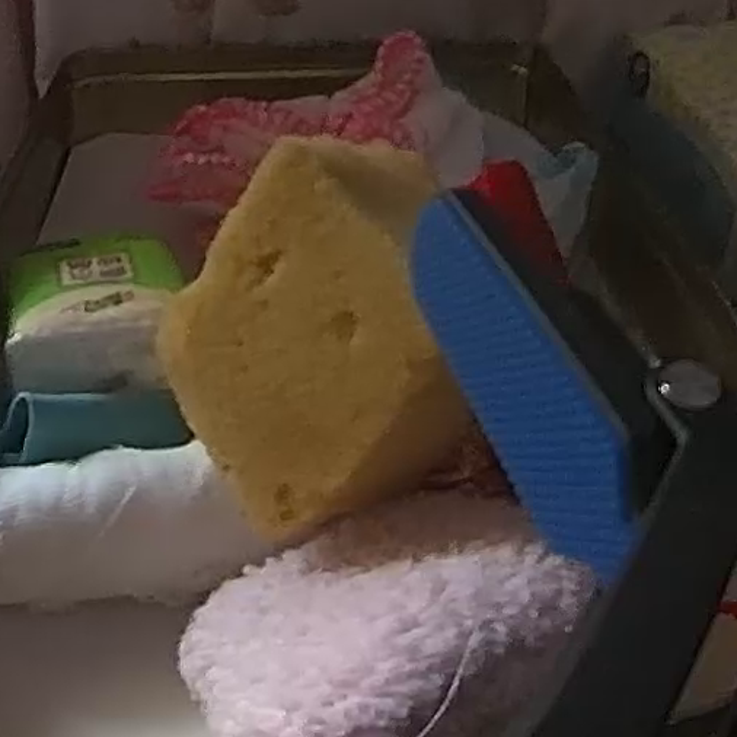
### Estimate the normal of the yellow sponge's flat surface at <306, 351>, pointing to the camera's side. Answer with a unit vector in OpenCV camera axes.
(-0.62, 0.19, -0.76)

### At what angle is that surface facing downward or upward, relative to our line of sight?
13° down.

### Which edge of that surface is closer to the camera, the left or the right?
Right.

